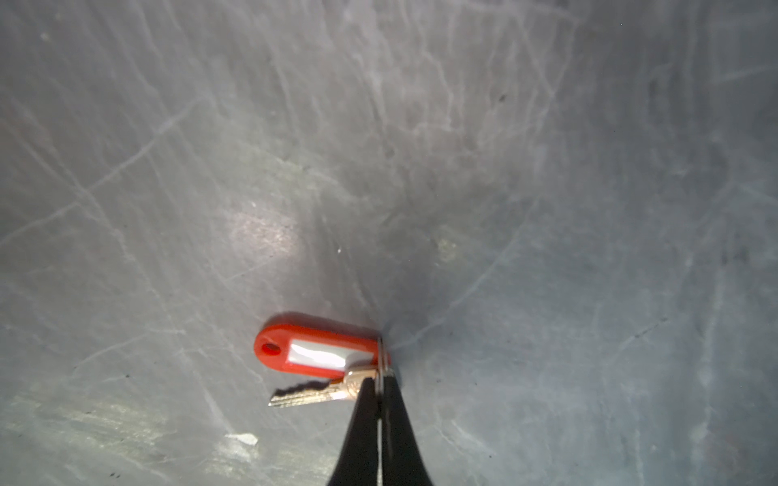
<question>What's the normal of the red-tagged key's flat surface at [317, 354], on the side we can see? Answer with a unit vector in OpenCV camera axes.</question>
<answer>[0.08, 0.44, -0.89]</answer>
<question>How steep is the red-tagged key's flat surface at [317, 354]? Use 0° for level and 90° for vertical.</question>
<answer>0°</answer>
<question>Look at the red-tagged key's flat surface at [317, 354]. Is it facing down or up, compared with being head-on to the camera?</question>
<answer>Down</answer>
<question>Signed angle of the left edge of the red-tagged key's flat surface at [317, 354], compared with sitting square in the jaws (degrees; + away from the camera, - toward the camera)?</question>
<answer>-2</answer>
